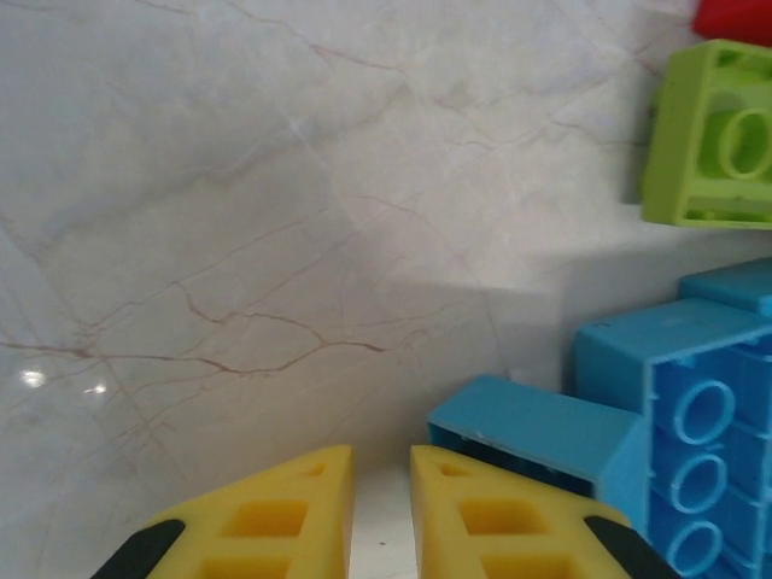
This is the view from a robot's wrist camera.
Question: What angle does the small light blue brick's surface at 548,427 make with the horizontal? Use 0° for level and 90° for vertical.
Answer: 87 degrees

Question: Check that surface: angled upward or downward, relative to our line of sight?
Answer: upward

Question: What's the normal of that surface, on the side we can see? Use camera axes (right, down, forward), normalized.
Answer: x=-0.15, y=-0.93, z=-0.33

